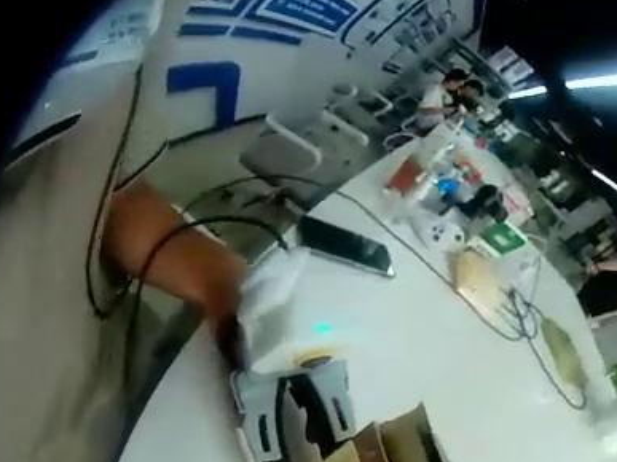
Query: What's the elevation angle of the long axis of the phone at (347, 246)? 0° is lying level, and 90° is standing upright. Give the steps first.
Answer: Ends: right (398, 266); left (296, 228)
Axis, left to right (right, down, forward): (0.89, 0.35, 0.29)
Up: (0.46, -0.71, -0.53)
Result: 1 deg.
